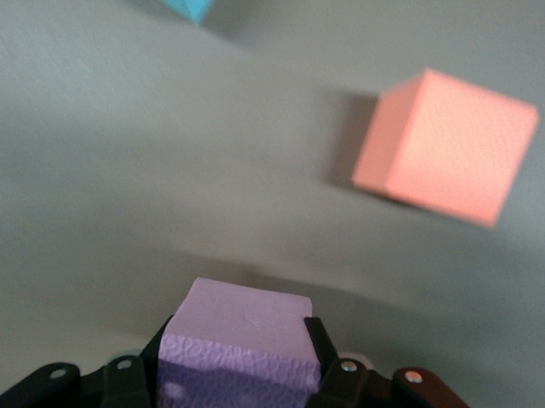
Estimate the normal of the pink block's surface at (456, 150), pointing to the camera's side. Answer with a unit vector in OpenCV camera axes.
(0.04, 0.14, -0.99)
